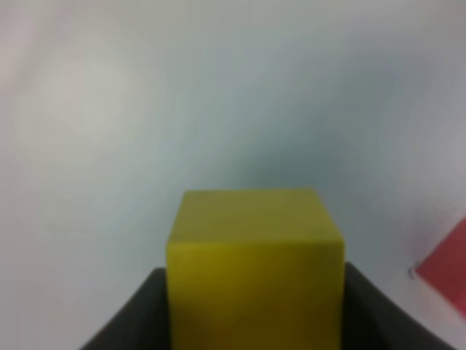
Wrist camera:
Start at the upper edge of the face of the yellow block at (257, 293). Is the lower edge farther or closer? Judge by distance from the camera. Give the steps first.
Normal (right, down, forward): x=0.01, y=0.18, z=-0.98
Result: farther
